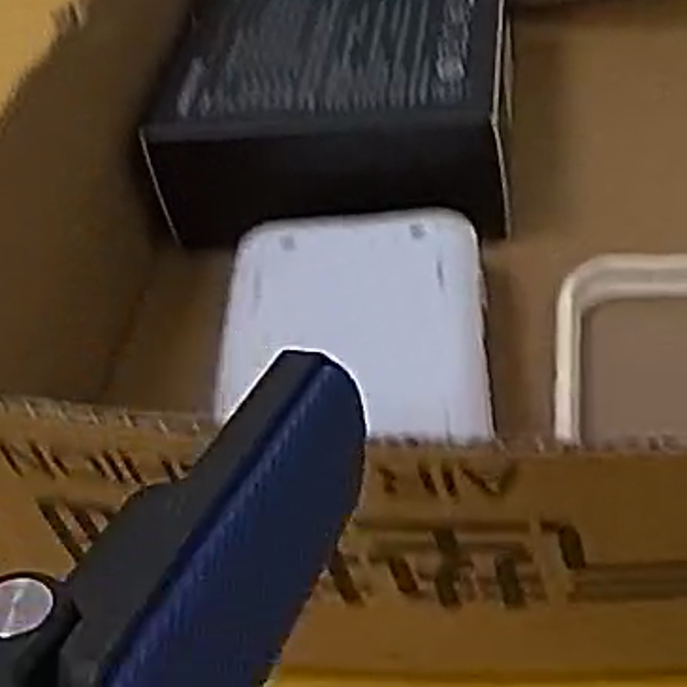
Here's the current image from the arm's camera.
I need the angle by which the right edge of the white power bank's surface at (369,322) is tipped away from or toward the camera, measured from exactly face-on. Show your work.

Normal (right, down, forward): x=-0.21, y=-0.65, z=-0.73
Result: toward the camera by 15°

